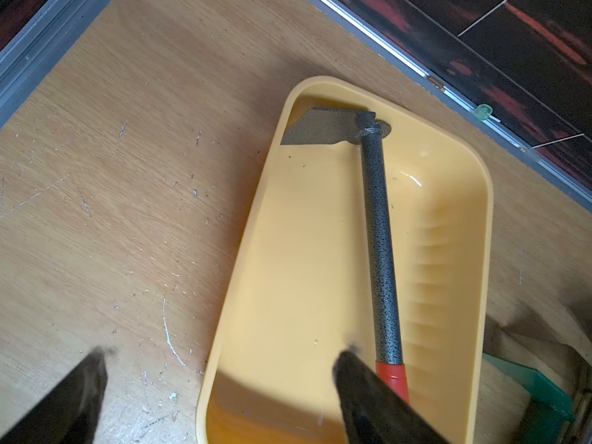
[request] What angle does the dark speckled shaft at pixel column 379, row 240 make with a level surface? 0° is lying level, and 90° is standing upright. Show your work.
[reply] Ends: upper column 370, row 128; lower column 389, row 364
Axis, lower to upper (right, down, forward): x=-0.02, y=-0.98, z=0.18
Up: x=0.44, y=-0.15, z=-0.88
Result: 1 deg.
